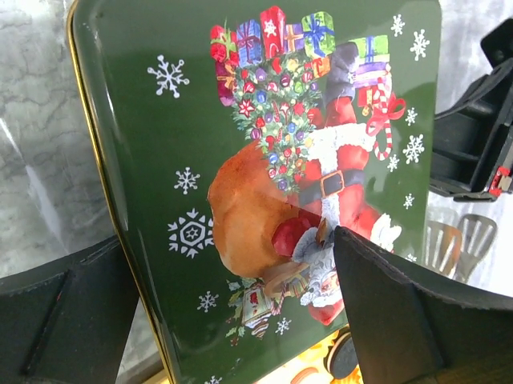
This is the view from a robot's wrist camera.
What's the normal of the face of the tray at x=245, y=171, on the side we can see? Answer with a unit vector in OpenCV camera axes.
x=0.50, y=0.23, z=-0.83
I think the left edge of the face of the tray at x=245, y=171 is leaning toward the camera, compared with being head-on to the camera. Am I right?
Yes
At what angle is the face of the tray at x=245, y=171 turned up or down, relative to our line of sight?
Down by 12°
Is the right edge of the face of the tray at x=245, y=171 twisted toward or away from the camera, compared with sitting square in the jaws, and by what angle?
Away by 30°
